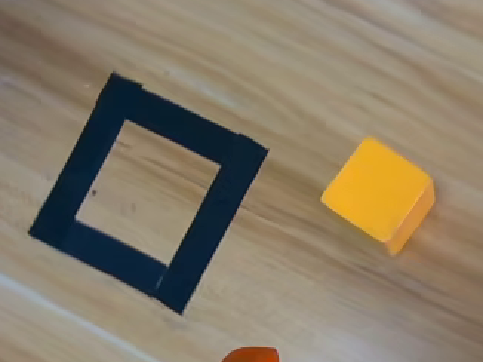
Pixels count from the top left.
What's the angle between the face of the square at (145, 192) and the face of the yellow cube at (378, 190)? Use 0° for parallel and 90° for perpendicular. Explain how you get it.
Normal (right, down, forward): x=-0.34, y=-0.28, z=-0.90
Other normal: x=-0.31, y=-0.28, z=-0.91
Result: 2°
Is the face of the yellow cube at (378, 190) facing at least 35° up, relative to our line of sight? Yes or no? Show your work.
Normal (right, down, forward): x=-0.31, y=-0.28, z=-0.91
Result: no
